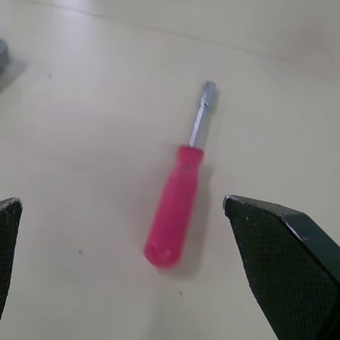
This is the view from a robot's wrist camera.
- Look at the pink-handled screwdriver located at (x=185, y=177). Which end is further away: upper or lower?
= the upper end
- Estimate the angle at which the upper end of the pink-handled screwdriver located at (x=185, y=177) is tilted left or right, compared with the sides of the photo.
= right by 18 degrees
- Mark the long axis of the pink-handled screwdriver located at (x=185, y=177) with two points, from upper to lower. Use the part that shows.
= (x=215, y=82) and (x=156, y=266)
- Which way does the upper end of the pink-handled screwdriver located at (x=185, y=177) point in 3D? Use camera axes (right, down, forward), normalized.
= [0.24, -0.65, 0.72]
